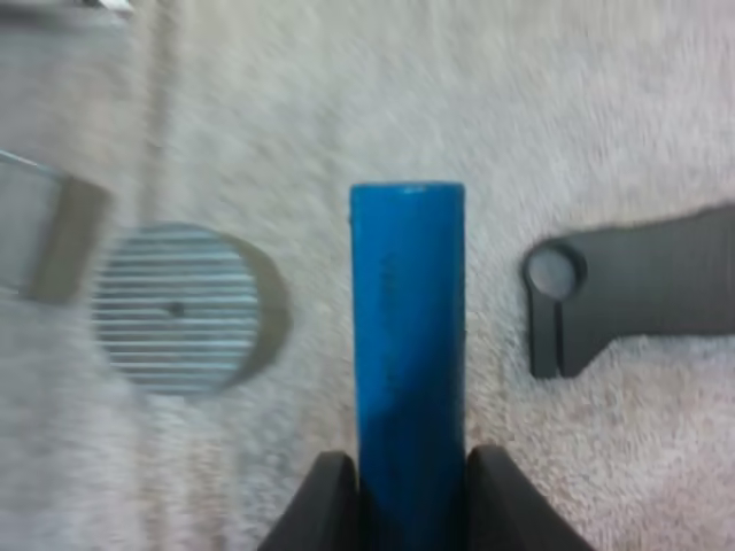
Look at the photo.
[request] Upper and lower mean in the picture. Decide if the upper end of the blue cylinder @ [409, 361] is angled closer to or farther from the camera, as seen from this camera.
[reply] Closer to the camera
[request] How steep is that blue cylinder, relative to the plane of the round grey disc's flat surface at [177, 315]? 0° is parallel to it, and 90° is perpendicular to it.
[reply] 8°
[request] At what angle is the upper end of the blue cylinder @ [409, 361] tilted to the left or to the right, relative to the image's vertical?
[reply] To the right by 1°
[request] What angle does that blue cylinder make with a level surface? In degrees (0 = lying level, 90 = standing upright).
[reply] 10°
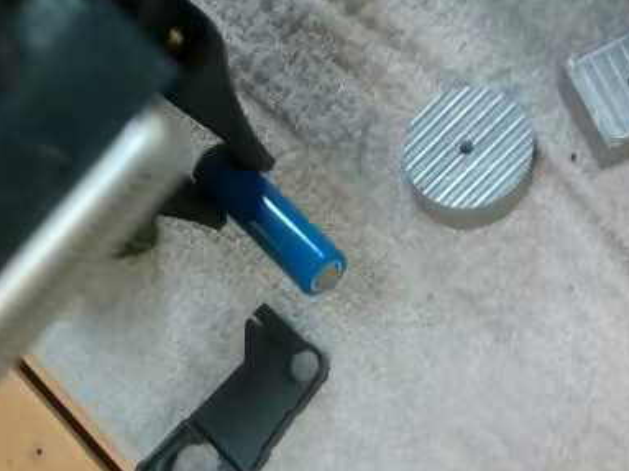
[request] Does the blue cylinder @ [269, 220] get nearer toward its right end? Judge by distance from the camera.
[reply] Yep
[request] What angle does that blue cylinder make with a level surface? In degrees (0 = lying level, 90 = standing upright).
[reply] 7°
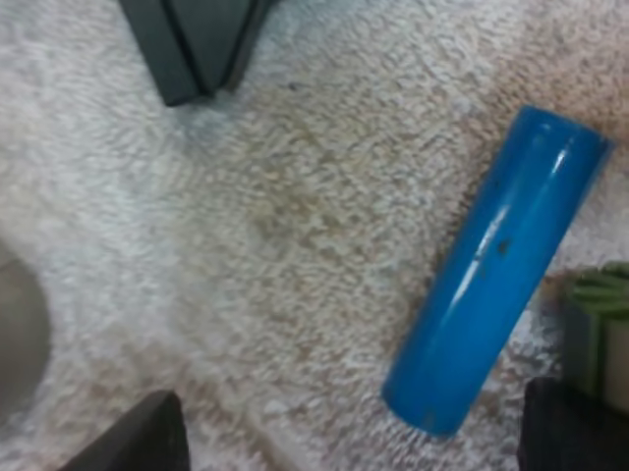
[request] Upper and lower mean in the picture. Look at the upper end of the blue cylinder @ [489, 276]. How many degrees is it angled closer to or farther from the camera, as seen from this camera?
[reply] Closer to the camera by 11°
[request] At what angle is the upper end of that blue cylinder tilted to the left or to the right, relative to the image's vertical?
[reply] To the right by 27°
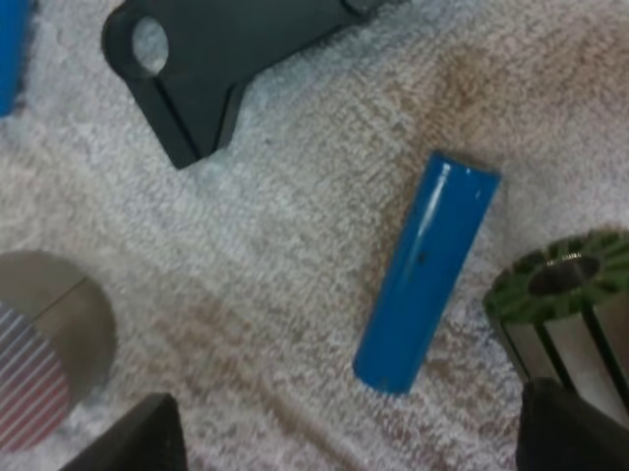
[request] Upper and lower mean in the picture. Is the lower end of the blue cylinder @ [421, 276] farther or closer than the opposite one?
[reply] Farther
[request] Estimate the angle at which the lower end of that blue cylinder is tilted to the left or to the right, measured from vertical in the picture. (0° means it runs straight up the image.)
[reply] To the left by 21°
